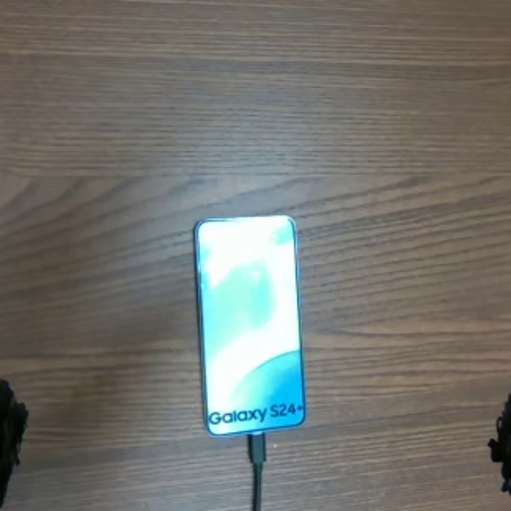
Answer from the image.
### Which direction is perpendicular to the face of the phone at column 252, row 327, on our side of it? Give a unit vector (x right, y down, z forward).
[0.18, 0.00, -0.98]

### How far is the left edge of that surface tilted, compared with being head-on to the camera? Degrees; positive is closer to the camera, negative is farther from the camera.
10

